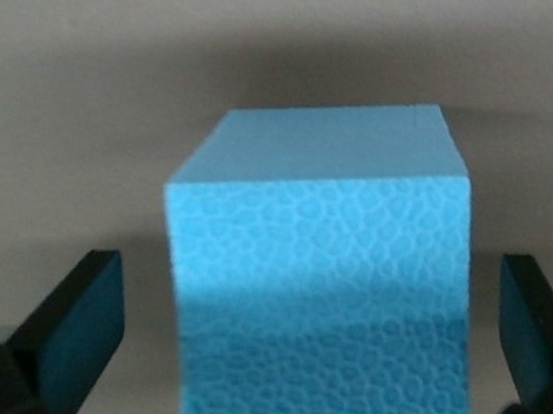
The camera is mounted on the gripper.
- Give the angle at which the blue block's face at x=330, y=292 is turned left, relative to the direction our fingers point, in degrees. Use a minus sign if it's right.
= 0
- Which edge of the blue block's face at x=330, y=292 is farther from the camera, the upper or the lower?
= lower
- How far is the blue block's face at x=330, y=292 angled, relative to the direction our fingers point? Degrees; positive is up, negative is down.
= -1
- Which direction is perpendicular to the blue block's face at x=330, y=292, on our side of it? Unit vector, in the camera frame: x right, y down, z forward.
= x=-0.12, y=0.38, z=-0.92
